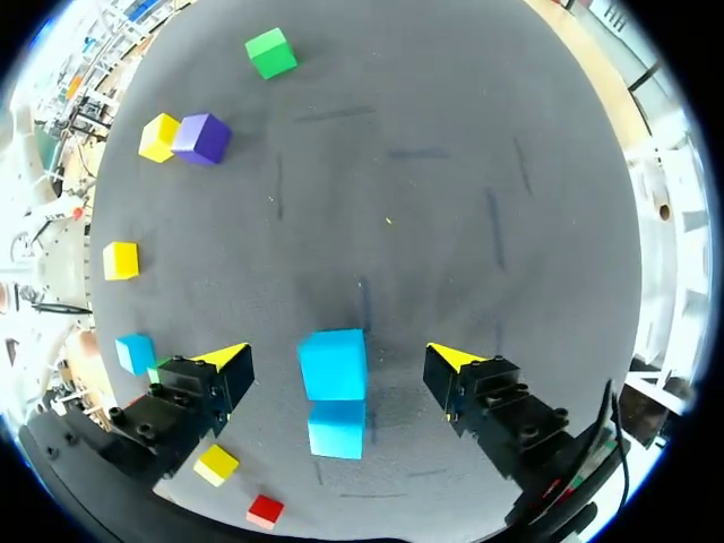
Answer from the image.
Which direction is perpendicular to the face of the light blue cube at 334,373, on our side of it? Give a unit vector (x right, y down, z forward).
x=-0.06, y=0.04, z=-1.00
